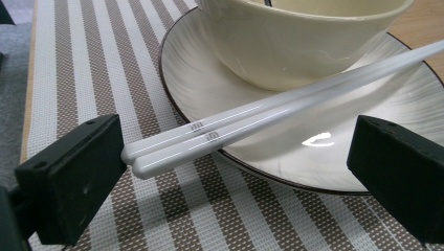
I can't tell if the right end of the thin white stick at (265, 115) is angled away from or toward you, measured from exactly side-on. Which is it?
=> Away from me.
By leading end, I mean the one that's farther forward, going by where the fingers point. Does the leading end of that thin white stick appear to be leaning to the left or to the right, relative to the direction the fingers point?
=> To the right.
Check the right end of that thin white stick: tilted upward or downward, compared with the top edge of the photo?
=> Upward.
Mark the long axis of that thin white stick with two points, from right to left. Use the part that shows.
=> (443, 41) and (129, 171)
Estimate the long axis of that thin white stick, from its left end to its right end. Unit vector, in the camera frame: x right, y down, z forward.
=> x=0.86, y=-0.35, z=0.37
